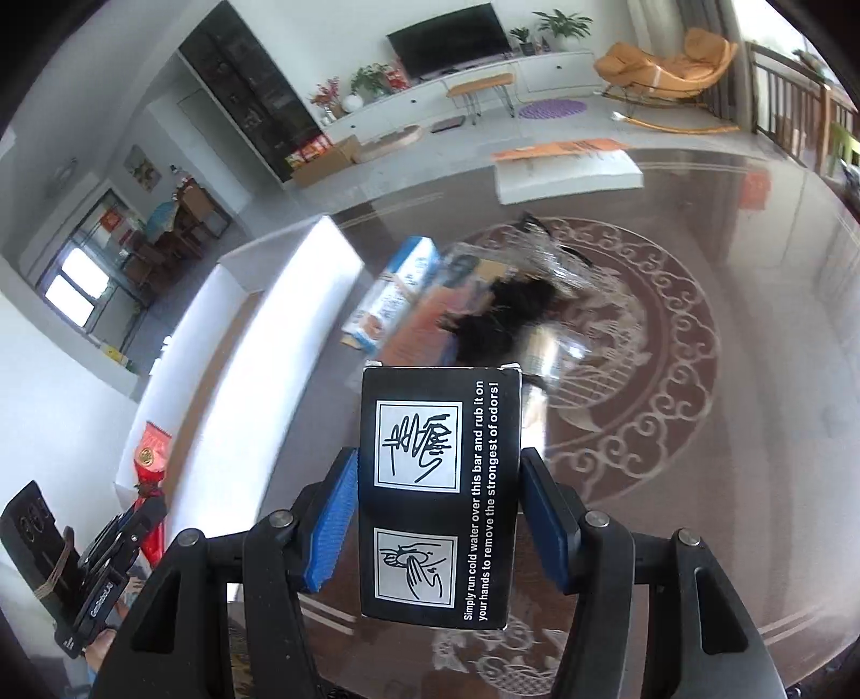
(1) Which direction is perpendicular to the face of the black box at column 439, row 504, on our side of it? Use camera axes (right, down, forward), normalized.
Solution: x=-0.21, y=-0.26, z=-0.94
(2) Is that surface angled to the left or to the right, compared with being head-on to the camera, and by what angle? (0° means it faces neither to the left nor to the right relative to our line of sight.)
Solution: To the left by 11°
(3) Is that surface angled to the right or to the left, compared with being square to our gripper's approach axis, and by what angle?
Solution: To the left by 13°
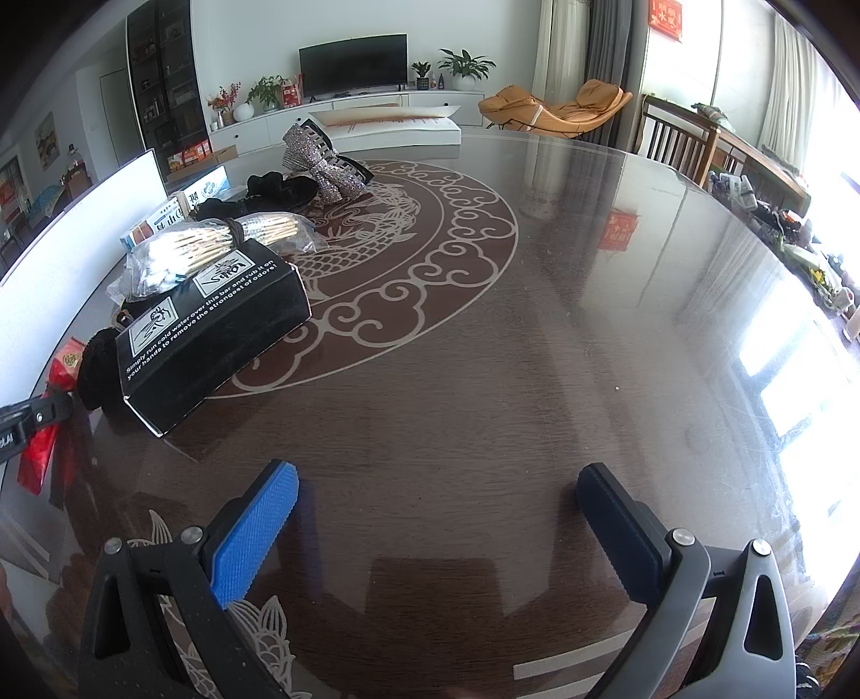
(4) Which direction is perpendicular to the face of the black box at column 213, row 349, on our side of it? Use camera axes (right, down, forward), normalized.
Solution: x=0.70, y=0.46, z=-0.54
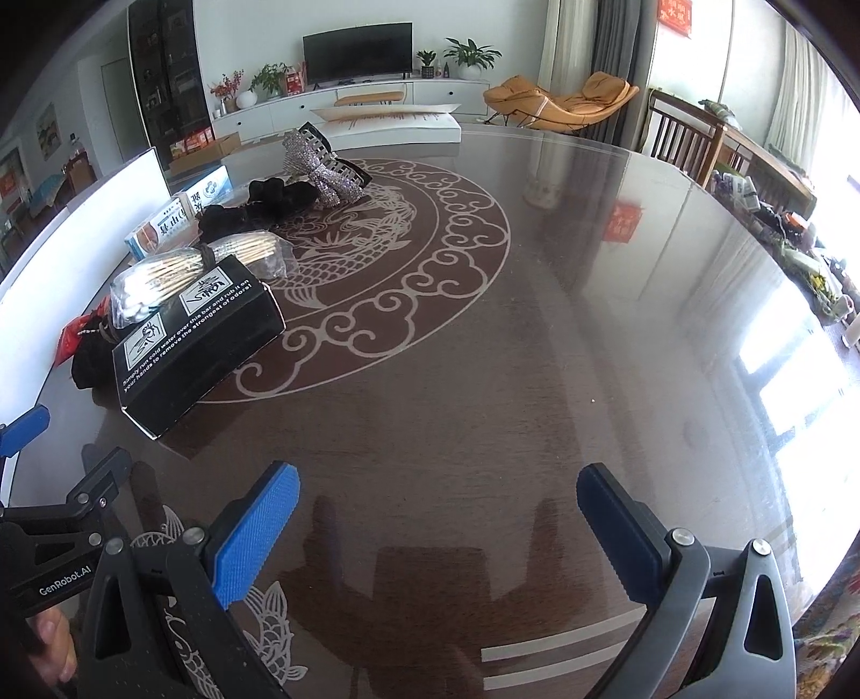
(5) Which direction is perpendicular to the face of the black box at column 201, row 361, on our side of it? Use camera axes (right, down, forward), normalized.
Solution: x=0.72, y=0.52, z=-0.45
